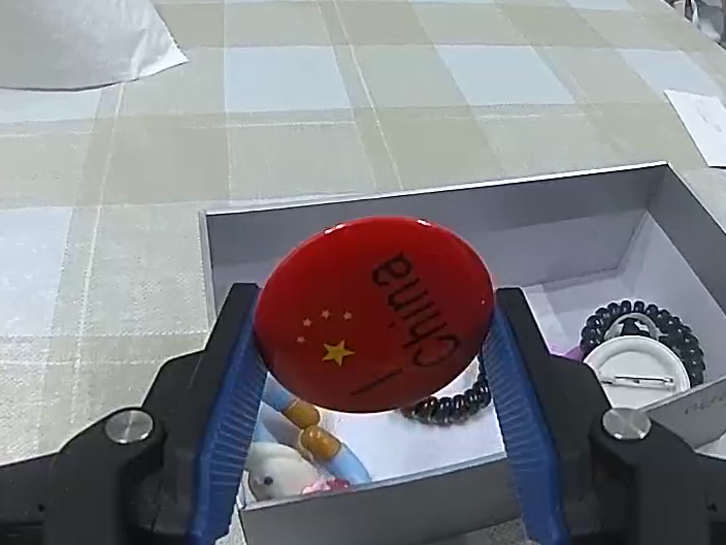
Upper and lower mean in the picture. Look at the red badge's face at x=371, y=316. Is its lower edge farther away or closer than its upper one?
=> farther away
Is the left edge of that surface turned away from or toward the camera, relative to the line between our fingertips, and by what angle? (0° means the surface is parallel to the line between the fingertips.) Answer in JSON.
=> {"direction": "toward", "degrees": 7}
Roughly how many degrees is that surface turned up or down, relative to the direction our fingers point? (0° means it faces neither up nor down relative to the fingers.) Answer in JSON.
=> {"direction": "down", "degrees": 5}
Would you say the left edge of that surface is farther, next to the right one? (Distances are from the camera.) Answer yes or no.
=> no
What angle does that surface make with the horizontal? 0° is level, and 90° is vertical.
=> 73°
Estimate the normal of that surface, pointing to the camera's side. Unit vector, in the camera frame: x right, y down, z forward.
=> x=0.12, y=0.52, z=-0.85
